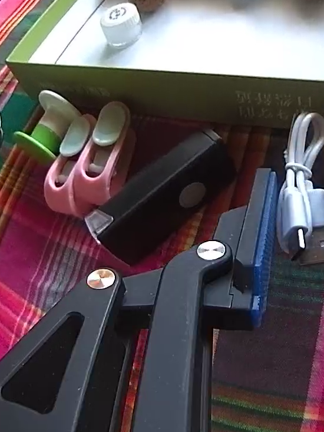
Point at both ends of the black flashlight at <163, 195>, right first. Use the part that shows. <224, 141> and <103, 249>
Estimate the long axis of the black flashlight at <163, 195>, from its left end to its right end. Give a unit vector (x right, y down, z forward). [0.74, -0.67, -0.03]
